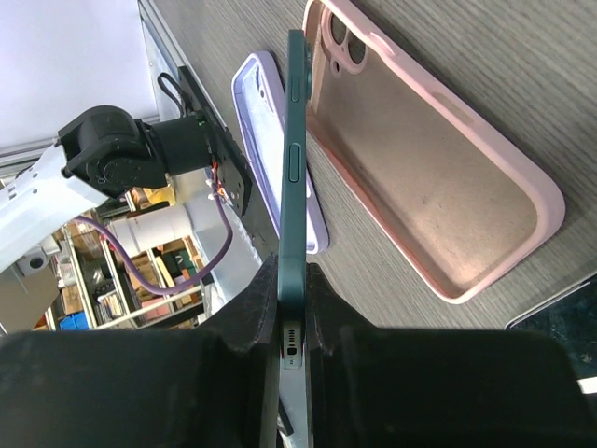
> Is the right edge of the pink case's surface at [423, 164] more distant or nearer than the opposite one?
Nearer.
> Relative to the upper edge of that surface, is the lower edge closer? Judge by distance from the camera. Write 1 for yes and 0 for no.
0
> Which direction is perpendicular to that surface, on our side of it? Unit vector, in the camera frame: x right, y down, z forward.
x=-0.87, y=0.30, z=-0.40
